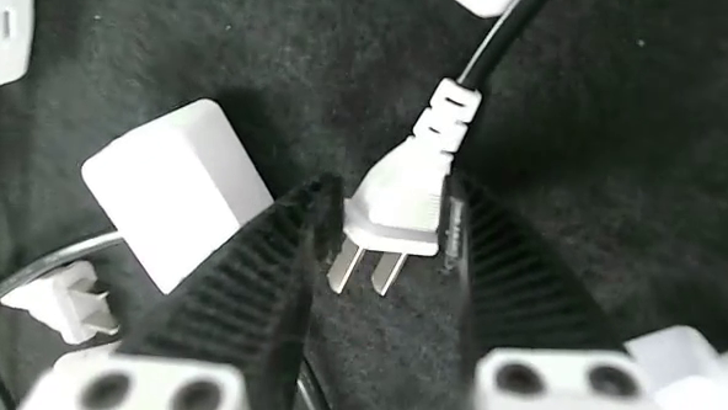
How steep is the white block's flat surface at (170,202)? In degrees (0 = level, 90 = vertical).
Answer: 7 degrees.
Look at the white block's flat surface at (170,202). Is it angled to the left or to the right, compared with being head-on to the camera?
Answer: To the left.
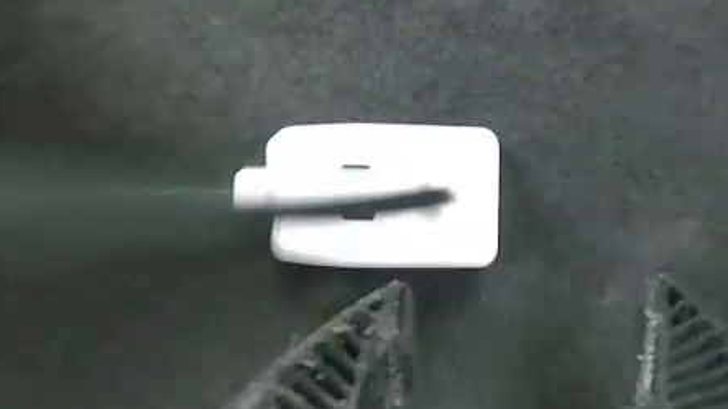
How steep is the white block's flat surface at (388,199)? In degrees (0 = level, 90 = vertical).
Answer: 3 degrees.
